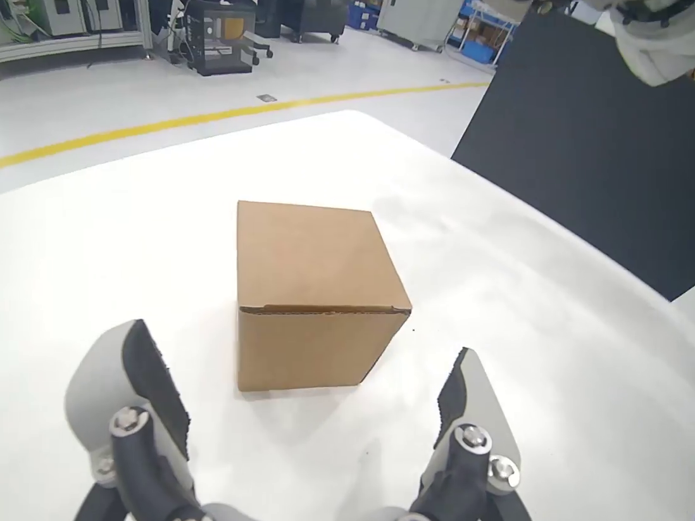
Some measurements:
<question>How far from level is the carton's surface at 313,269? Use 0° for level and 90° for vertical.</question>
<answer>1°.</answer>
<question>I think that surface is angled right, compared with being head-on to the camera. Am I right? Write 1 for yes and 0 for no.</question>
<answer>1</answer>
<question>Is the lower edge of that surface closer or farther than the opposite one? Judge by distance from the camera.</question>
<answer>Closer.</answer>
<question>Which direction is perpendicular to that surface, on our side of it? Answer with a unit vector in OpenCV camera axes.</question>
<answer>[0.27, -0.72, -0.64]</answer>
